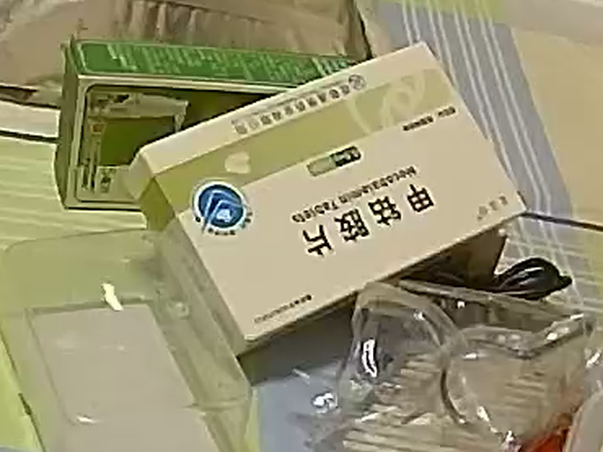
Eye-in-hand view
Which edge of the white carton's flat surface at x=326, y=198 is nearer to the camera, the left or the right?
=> left
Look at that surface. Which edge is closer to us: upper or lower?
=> lower
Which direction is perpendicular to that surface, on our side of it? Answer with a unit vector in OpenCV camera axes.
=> [0.33, -0.37, -0.87]
